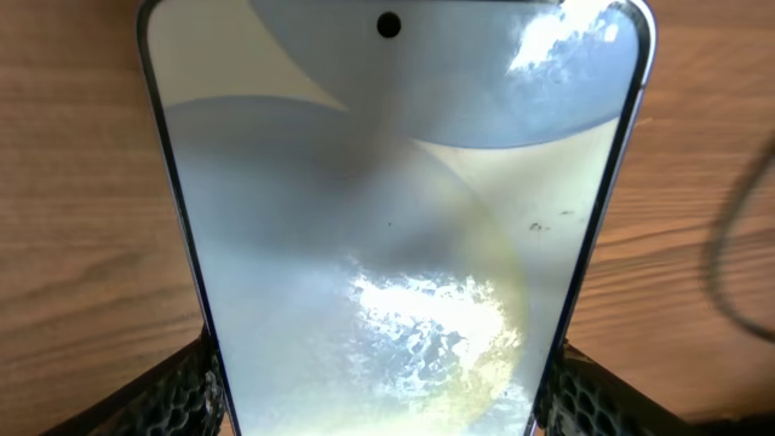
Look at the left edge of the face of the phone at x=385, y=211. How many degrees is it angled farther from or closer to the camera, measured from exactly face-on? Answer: Farther by 5 degrees
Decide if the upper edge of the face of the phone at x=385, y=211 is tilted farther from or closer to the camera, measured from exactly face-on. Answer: Closer
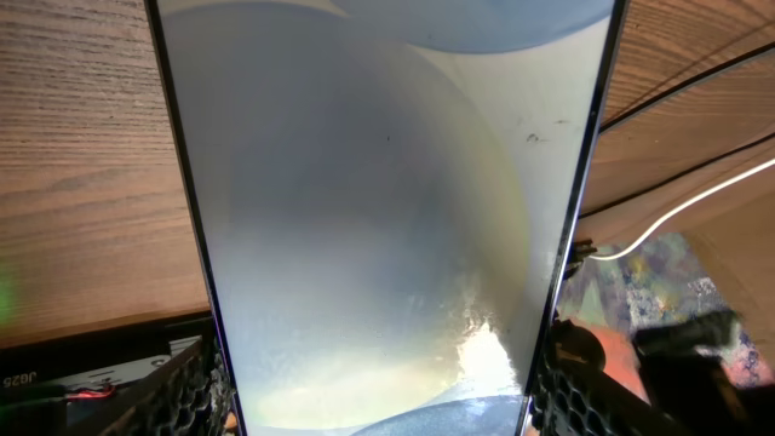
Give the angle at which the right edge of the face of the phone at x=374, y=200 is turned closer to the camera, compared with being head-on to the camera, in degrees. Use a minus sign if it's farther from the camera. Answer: 0
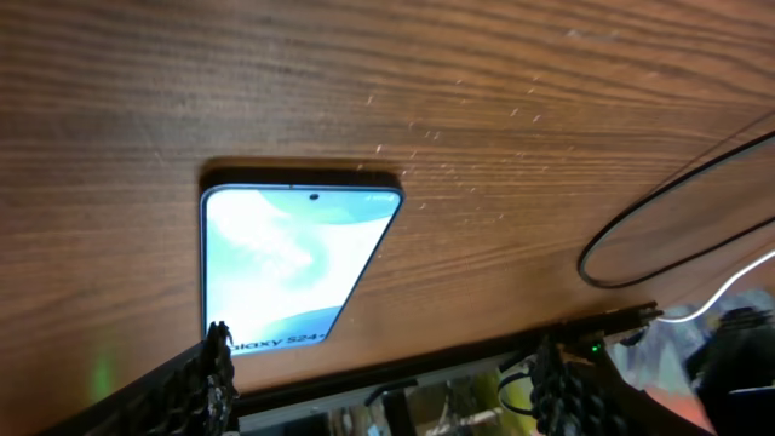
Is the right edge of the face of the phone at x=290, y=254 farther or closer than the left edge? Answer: Farther
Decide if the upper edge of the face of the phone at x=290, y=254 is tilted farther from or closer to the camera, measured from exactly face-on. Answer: Closer
